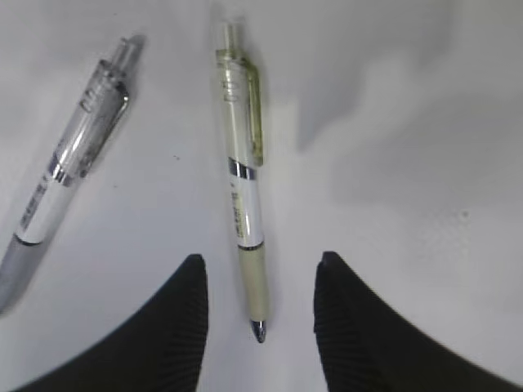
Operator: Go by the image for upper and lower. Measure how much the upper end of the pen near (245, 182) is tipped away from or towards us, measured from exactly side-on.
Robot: towards us by 21 degrees
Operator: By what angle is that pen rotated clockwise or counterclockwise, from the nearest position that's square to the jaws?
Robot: counterclockwise by 4 degrees
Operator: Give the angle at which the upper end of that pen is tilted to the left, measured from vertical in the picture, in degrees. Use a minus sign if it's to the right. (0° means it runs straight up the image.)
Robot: 5
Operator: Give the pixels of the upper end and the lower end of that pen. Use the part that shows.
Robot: (231, 22) and (259, 342)
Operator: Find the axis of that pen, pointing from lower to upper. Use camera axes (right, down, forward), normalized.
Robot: x=-0.07, y=-0.94, z=-0.34
